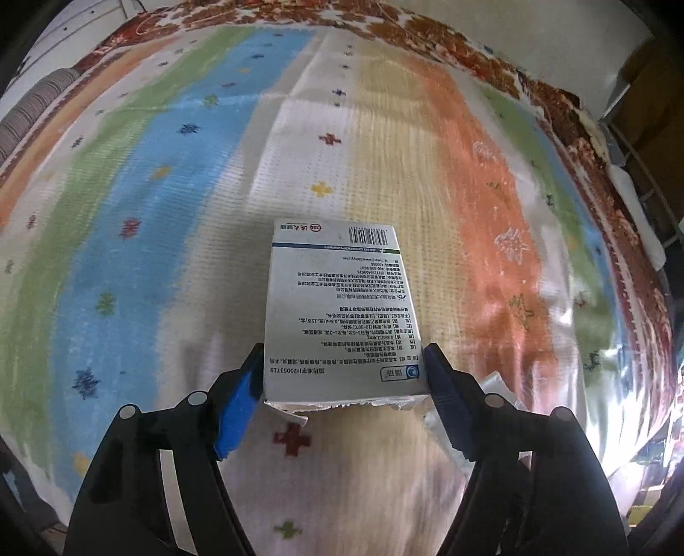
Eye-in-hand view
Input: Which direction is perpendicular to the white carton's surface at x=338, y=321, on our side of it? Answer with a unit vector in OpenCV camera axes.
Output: [0.18, -0.55, -0.82]
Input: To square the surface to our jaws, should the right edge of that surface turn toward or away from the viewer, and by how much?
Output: turn it toward the viewer by 10 degrees
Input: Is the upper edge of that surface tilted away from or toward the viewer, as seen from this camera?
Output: away
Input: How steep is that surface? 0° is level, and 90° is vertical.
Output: 10 degrees
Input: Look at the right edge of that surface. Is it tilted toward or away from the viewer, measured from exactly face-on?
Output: away
